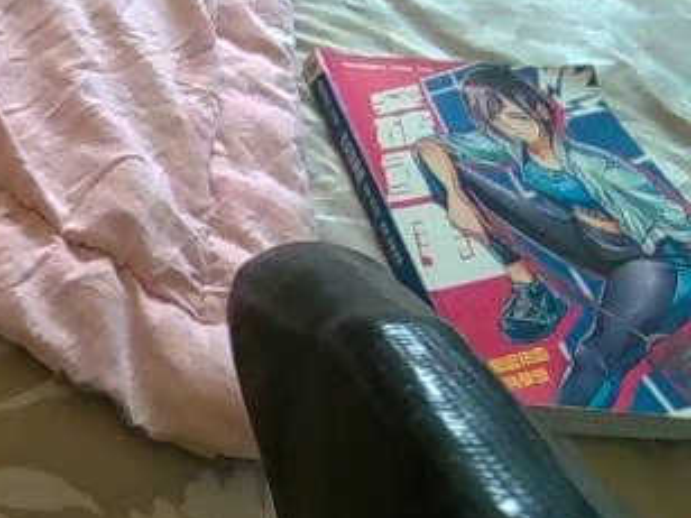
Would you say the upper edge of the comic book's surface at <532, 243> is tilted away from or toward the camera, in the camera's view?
away from the camera
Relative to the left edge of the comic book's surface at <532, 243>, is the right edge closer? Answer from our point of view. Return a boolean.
false
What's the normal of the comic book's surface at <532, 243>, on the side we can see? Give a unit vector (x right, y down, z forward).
(0.37, -0.67, -0.64)
